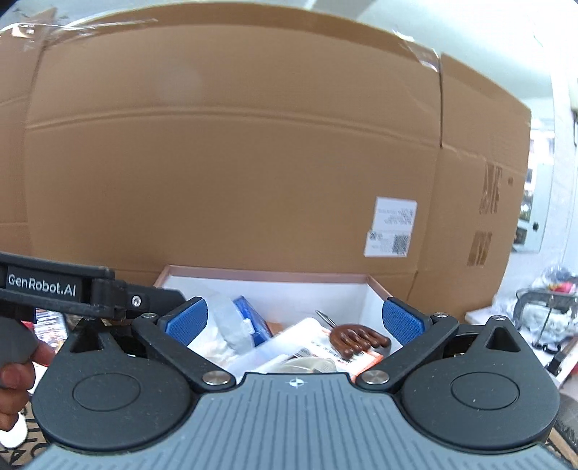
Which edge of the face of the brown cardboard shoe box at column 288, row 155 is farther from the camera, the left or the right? Right
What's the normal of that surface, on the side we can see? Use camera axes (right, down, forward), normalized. x=0.17, y=0.28, z=-0.94
